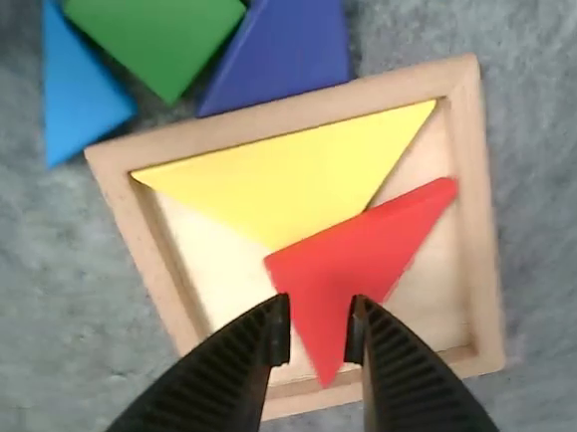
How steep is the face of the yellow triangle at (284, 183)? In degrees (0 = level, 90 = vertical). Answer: 5 degrees
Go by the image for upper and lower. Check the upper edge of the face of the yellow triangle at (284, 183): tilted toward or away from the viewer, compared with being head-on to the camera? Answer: Toward
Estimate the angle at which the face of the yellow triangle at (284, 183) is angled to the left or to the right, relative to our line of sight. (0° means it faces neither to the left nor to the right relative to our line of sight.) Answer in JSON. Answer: {"direction": "right", "degrees": 2}
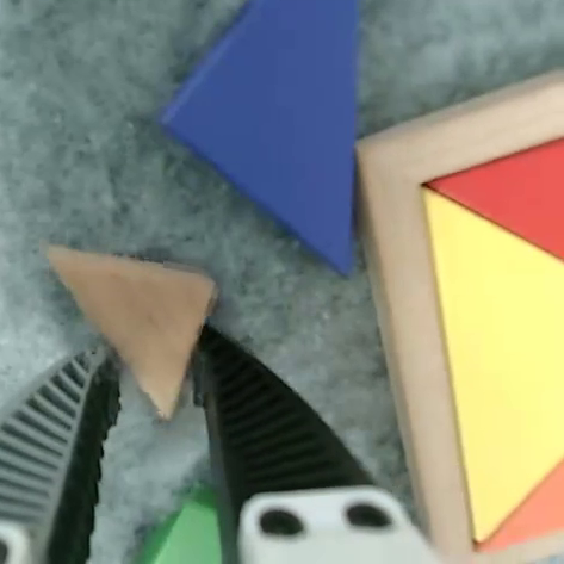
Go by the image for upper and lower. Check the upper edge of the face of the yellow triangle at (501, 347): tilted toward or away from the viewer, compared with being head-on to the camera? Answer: Toward
